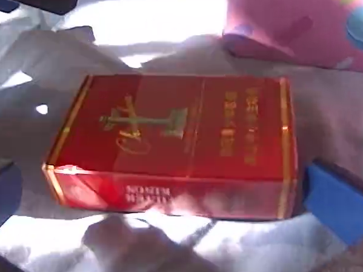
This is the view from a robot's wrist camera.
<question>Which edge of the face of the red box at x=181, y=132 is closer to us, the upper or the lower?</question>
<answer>lower</answer>
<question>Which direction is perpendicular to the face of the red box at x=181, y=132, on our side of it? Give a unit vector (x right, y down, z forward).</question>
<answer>(-0.06, -0.73, -0.68)</answer>
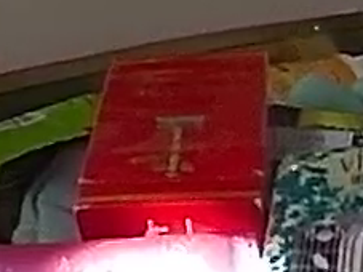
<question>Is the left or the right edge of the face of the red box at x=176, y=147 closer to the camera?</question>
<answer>right</answer>
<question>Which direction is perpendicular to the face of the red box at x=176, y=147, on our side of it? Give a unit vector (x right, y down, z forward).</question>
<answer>(-0.12, -0.87, -0.49)</answer>
